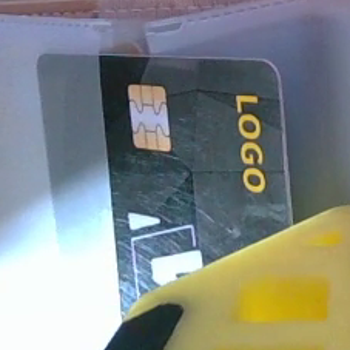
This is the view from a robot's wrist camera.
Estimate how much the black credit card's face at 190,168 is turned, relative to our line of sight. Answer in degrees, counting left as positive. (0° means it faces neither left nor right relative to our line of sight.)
37
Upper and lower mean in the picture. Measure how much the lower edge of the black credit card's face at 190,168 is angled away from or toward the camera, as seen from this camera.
20 degrees away
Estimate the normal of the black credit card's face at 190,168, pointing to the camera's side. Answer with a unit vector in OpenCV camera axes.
(-0.59, 0.28, -0.76)
